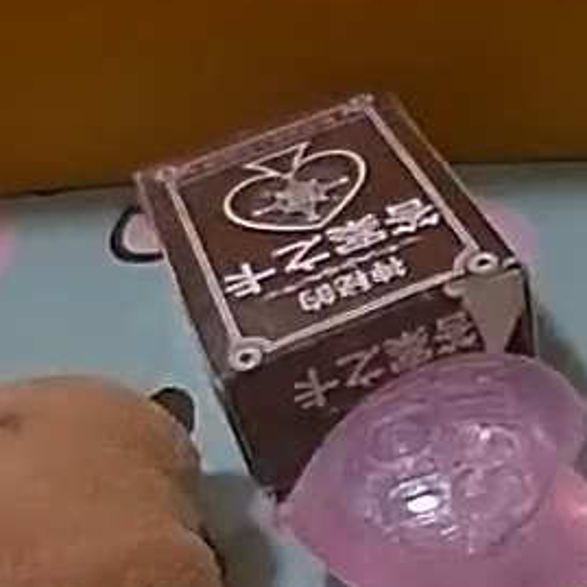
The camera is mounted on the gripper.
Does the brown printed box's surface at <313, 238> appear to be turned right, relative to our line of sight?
no

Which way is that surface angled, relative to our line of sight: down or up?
up

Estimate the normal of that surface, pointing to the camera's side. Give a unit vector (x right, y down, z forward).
(-0.25, -0.77, -0.58)

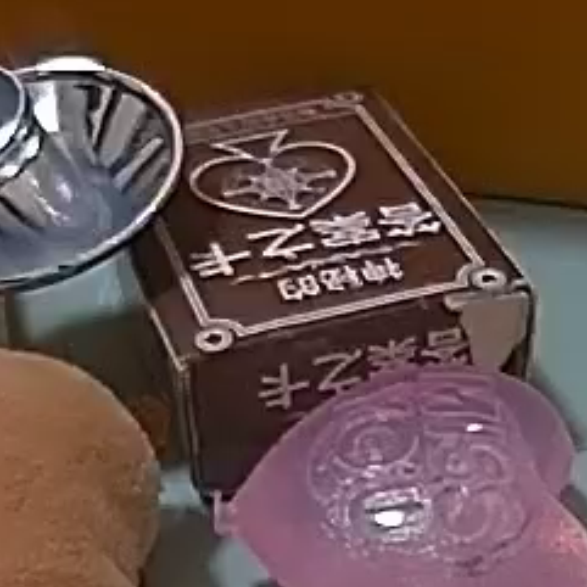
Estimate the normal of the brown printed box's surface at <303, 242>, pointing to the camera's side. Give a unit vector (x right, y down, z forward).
(-0.05, -0.82, -0.57)

